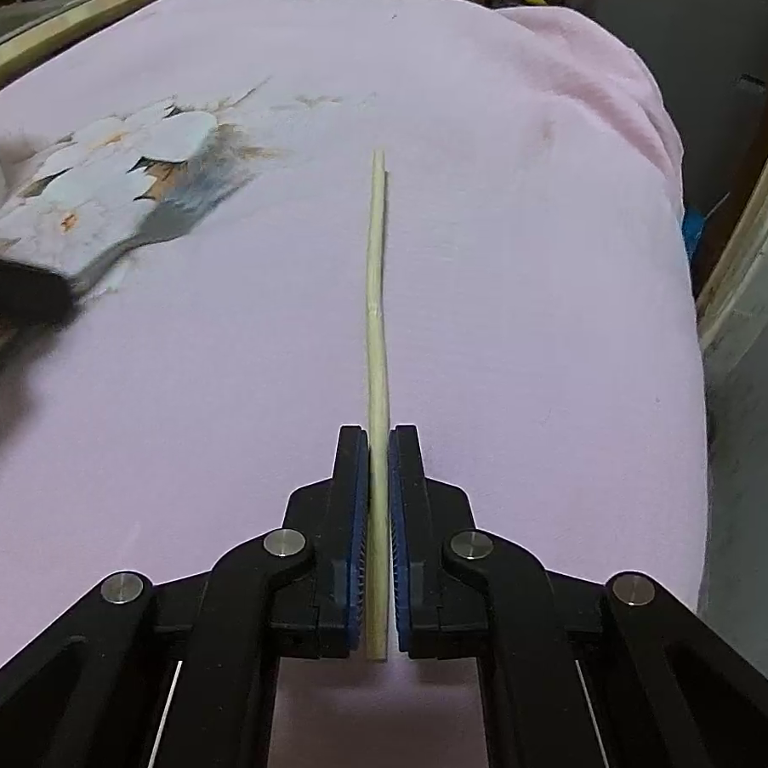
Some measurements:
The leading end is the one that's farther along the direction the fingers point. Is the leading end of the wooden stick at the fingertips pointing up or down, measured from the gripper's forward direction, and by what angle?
up by 29°
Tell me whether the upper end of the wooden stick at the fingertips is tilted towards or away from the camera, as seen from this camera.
away
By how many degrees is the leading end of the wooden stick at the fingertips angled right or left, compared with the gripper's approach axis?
0°
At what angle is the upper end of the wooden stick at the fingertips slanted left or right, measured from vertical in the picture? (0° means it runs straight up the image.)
left by 1°
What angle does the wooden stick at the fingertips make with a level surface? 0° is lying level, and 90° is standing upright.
3°
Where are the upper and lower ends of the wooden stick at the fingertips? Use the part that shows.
column 374, row 150 and column 380, row 660
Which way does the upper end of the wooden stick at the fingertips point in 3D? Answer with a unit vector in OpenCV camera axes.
x=-0.02, y=-0.80, z=0.61
